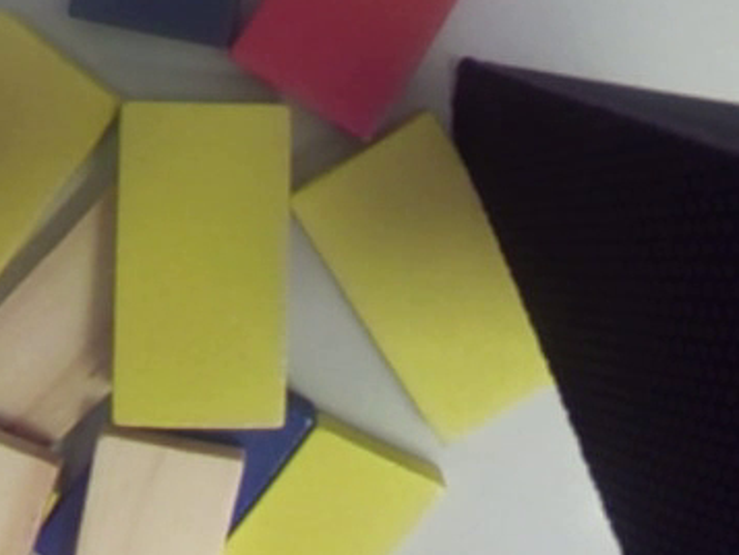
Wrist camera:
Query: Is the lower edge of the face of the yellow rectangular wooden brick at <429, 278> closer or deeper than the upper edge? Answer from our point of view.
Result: deeper
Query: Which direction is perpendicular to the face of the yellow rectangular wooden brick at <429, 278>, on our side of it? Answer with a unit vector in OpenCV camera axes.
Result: (0.05, 0.28, -0.96)
